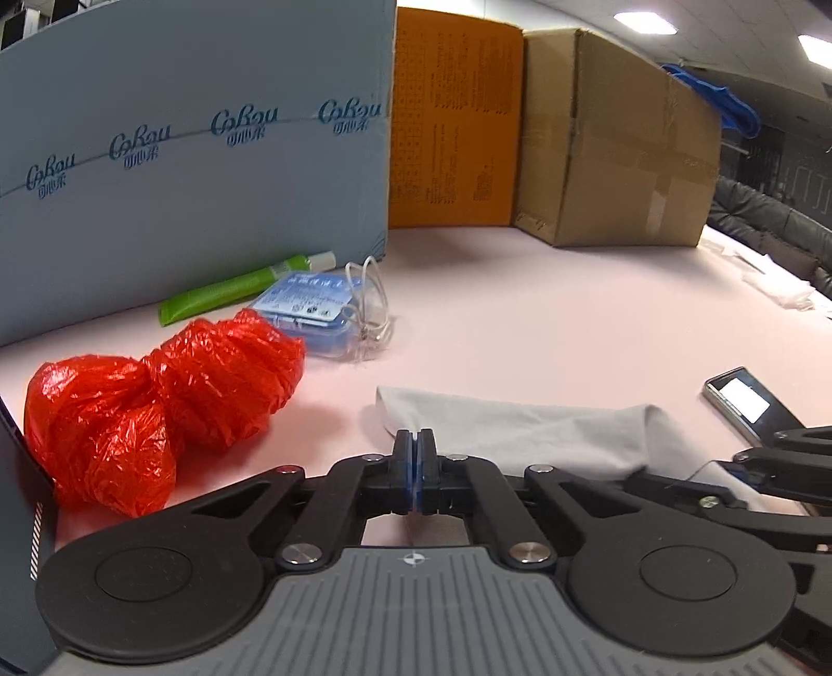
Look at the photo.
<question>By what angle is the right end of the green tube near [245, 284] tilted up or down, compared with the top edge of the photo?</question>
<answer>up by 20°</answer>
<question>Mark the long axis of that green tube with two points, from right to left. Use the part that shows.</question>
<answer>[334, 254] and [159, 319]</answer>
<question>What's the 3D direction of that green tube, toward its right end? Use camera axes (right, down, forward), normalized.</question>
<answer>[0.82, -0.36, 0.44]</answer>
